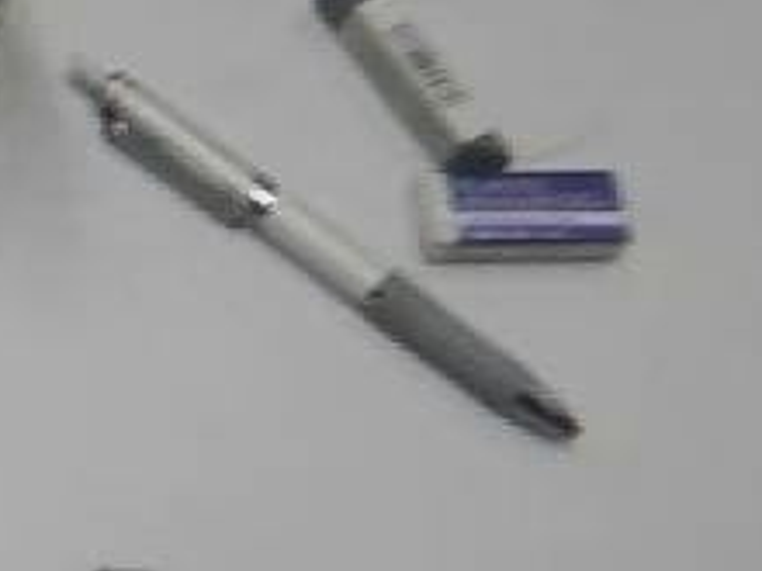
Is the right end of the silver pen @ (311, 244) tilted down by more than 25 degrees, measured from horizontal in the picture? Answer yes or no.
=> Yes
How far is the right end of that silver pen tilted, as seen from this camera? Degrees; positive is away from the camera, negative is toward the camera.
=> -3
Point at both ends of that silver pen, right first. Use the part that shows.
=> (576, 434) and (71, 71)
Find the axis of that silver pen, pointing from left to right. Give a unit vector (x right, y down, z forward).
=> (0.79, 0.61, -0.01)
